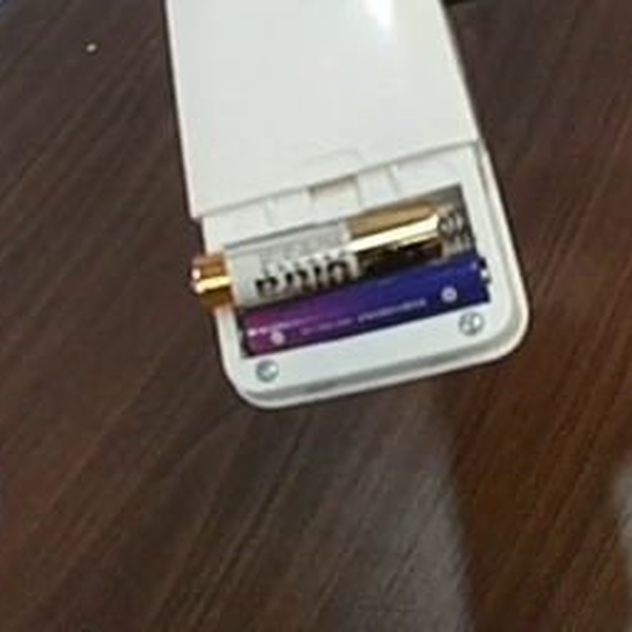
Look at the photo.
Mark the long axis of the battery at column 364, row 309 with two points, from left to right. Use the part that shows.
column 241, row 338 and column 487, row 276
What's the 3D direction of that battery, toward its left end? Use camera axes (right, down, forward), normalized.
x=-0.94, y=0.23, z=0.26
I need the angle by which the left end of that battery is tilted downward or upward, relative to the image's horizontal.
Down by 14 degrees.
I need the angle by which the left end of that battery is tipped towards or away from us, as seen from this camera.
Away by 12 degrees.
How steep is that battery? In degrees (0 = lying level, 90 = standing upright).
0 degrees.
